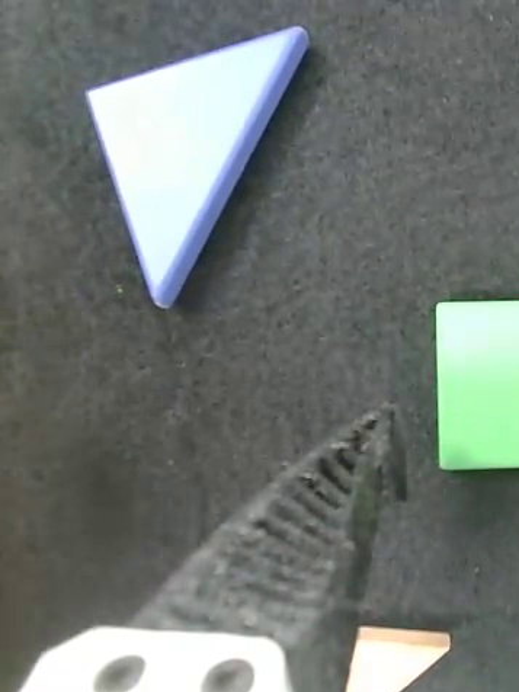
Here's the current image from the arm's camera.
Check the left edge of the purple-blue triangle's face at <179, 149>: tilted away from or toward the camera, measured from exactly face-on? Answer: Away.
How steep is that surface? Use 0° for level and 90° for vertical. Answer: 3 deg.
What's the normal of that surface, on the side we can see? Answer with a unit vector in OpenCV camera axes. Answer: (-0.24, 0.00, -0.97)
